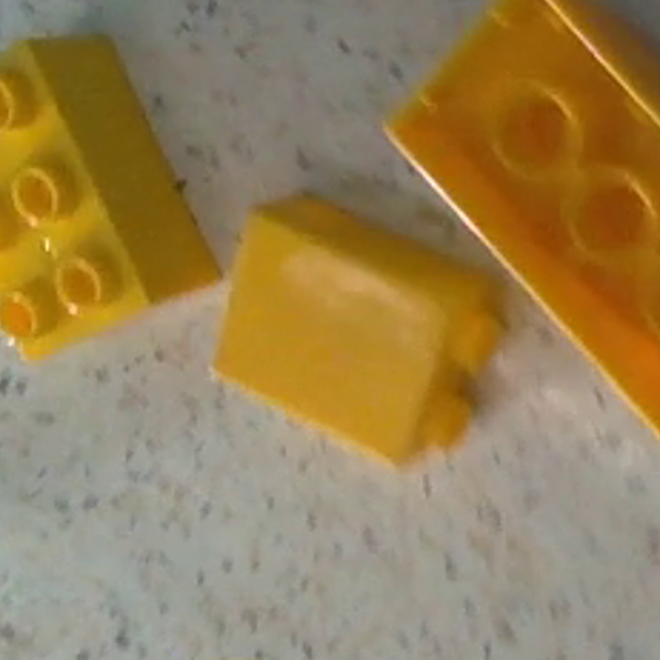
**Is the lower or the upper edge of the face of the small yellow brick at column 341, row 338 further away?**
Lower.

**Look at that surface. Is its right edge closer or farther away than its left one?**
Closer.

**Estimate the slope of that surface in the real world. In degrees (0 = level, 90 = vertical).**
2 degrees.

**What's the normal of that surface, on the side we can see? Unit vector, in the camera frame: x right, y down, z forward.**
[-0.53, 0.29, -0.80]

